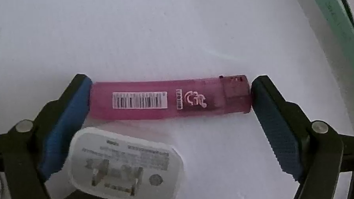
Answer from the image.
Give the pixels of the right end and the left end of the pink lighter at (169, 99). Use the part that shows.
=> (250, 91) and (89, 101)
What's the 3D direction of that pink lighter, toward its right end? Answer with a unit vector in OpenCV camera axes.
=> x=1.00, y=-0.07, z=0.01
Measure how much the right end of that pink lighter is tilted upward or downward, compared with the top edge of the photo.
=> up by 4°
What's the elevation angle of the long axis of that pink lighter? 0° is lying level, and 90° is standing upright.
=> 2°
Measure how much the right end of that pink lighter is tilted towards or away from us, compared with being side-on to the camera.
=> towards by 1°
